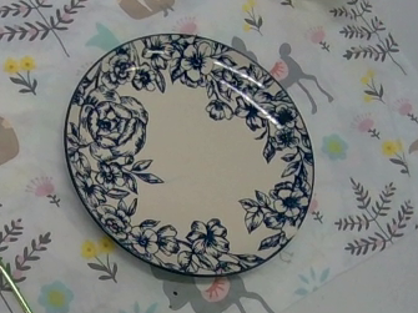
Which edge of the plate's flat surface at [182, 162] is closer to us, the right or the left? Left
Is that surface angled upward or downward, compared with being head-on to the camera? Up
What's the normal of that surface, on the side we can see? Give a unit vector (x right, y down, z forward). x=0.41, y=-0.40, z=-0.82
